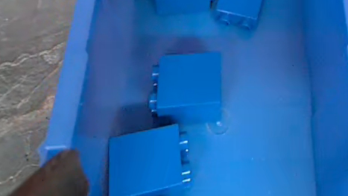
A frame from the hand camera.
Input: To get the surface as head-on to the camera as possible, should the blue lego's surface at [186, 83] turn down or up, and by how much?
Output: turn it down by 19 degrees
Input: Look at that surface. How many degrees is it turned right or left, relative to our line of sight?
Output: left by 4 degrees
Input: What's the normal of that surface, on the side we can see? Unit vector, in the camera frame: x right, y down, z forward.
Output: [-0.09, -0.31, -0.95]
